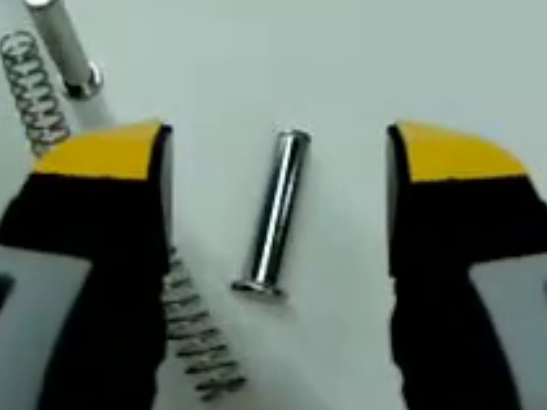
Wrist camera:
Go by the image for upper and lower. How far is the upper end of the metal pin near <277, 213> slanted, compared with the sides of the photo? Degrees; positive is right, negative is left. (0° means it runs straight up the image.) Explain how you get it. Ends: upper <295, 129>; lower <257, 295>
Result: 13
